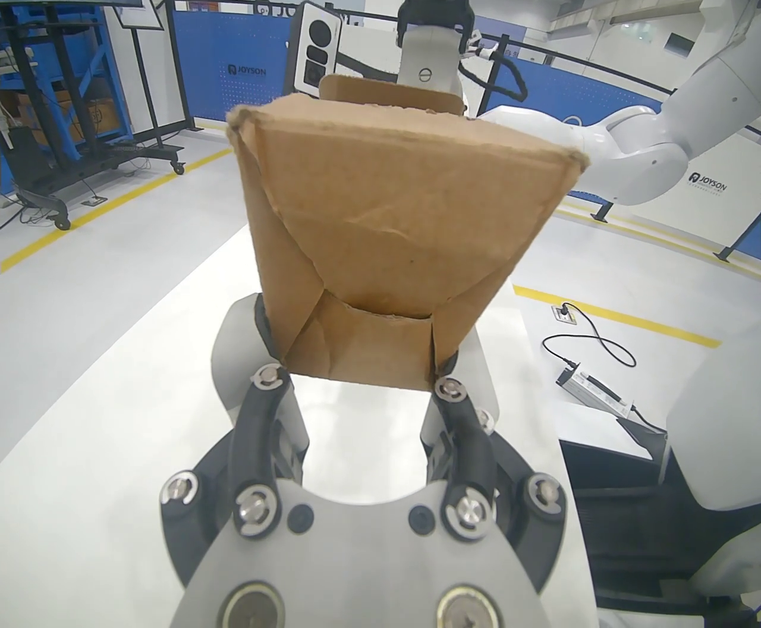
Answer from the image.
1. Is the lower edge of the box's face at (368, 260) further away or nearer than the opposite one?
Further away.
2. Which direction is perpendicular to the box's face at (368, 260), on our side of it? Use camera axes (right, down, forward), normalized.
[-0.05, 0.70, -0.71]
